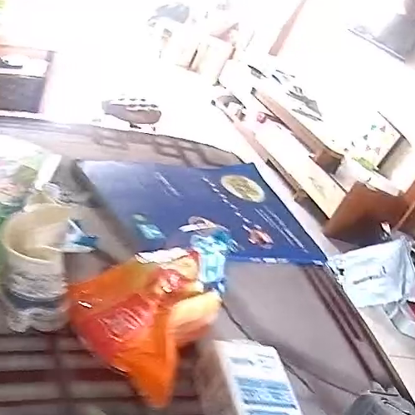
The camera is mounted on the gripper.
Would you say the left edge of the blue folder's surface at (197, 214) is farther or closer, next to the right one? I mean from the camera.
closer
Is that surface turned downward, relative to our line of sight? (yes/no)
no
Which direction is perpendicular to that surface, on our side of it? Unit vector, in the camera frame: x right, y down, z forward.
[0.40, -0.81, -0.43]
